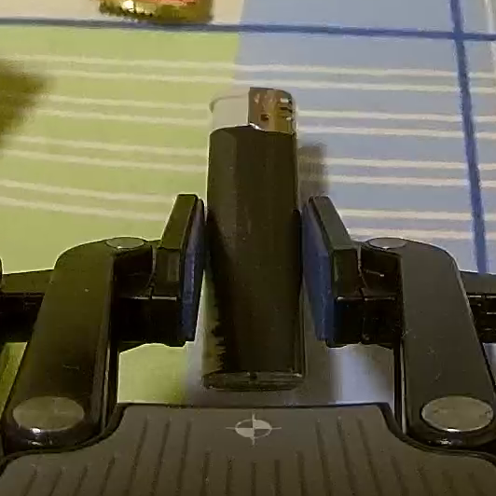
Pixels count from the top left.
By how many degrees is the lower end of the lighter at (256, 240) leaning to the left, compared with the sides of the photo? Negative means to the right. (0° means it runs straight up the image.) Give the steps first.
Ends: lower (258, 390); upper (254, 89)
Result: -1
